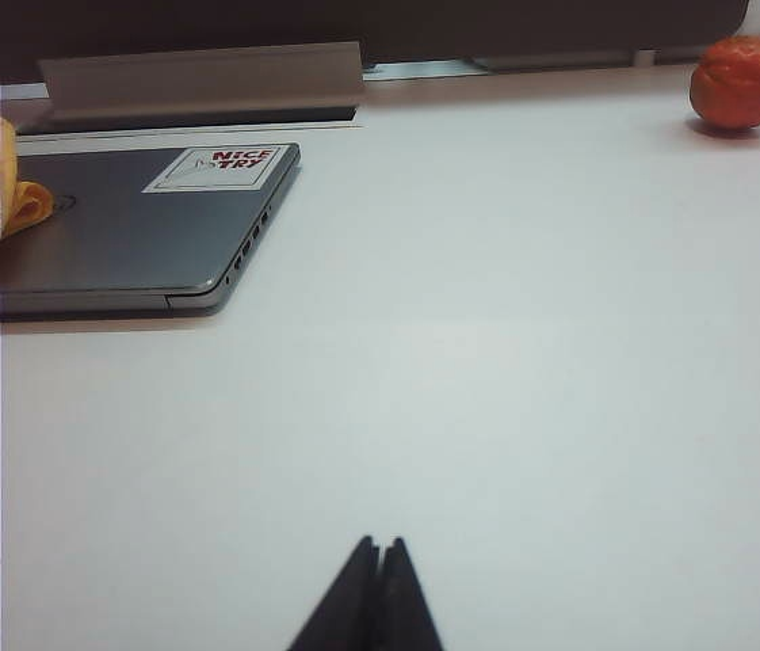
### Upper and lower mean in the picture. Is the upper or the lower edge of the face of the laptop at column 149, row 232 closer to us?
the lower edge

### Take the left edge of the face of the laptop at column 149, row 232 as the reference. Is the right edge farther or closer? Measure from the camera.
closer

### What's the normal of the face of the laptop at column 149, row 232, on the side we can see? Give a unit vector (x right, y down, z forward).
x=-0.12, y=-0.80, z=-0.59

